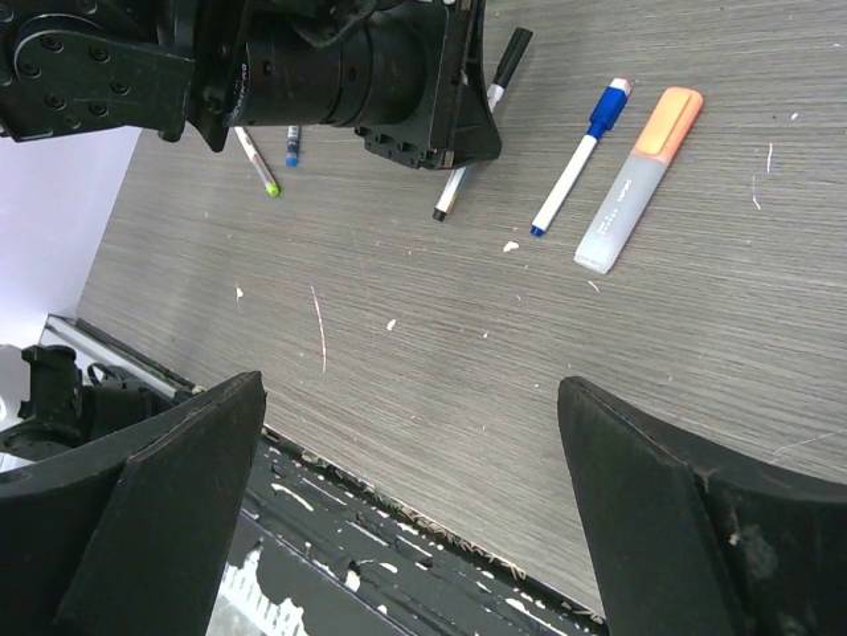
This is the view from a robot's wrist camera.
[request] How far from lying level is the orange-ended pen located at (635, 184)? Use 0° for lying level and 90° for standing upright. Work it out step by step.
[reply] Ends: upper (687, 88); lower (589, 268)
Axis, lower to upper (right, down, forward): x=0.46, y=-0.88, z=-0.10
Up: x=-0.52, y=-0.22, z=-0.82
Result: 2 deg
